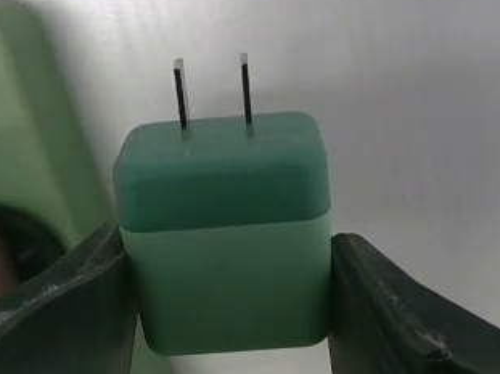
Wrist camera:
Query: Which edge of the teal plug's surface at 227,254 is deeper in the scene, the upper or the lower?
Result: Lower.
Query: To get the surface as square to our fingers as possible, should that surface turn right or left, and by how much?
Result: 0°.
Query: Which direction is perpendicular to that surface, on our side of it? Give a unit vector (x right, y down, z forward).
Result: (0.01, 0.35, -0.94)
